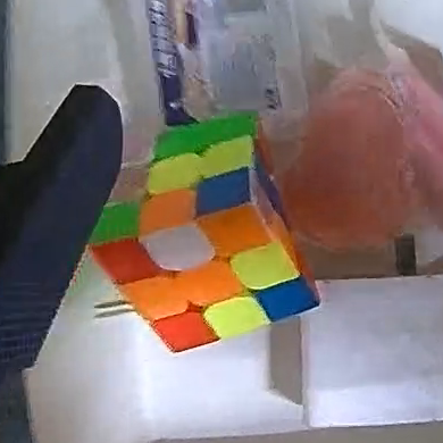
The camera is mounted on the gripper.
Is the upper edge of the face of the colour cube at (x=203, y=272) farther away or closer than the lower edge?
closer
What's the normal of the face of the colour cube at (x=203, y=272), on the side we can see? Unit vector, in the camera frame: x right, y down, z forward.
x=0.01, y=0.63, z=-0.77
